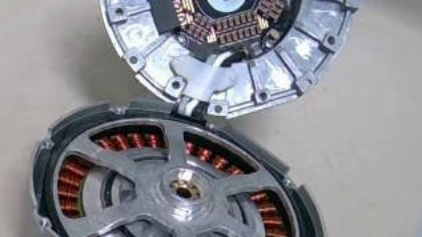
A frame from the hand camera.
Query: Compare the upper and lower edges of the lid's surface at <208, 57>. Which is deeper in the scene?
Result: upper
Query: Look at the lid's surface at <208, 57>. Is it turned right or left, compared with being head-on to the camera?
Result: right
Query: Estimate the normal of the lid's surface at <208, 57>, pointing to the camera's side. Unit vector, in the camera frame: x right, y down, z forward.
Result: [0.14, -0.35, -0.93]
